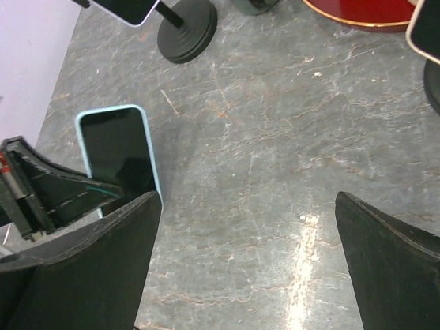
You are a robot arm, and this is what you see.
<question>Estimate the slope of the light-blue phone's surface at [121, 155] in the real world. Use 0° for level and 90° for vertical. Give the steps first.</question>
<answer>Normal (right, down, forward): [0.47, 0.26, -0.84]
Up: [-0.57, -0.22, -0.79]
Result: 70°</answer>
